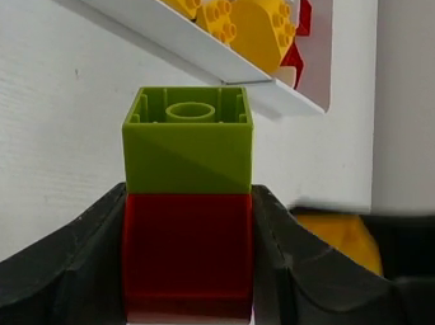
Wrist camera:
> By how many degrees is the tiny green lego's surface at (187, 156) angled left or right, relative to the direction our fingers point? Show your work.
Normal (right, down, forward): [0.03, 0.38, -0.92]
Fingers: [0.00, -0.80, 0.59]
Result: Right by 2°.
